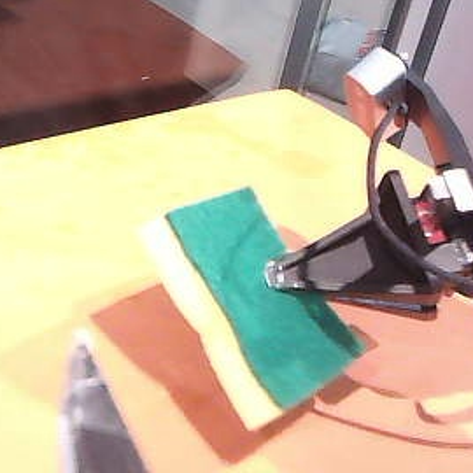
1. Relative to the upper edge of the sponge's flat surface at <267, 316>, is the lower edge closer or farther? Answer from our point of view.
closer
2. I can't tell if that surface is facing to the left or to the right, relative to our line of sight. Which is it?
to the right
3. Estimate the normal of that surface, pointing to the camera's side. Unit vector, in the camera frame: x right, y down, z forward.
(0.56, -0.42, -0.72)
